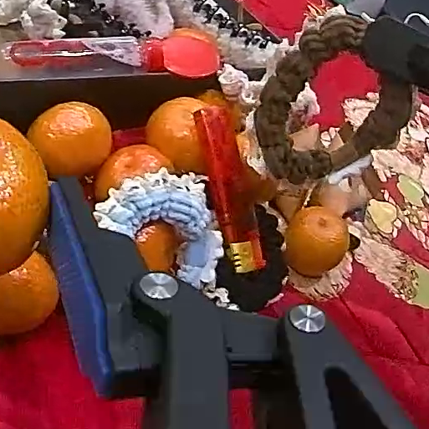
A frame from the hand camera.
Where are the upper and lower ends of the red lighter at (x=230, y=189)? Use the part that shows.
(x=208, y=105) and (x=247, y=273)
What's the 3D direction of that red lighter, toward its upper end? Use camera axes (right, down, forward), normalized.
[-0.23, -0.97, 0.08]
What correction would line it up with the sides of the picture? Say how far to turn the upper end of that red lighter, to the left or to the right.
Turn it right by 13 degrees.
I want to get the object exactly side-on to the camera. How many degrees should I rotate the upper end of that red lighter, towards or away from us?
Turn it towards us by 7 degrees.
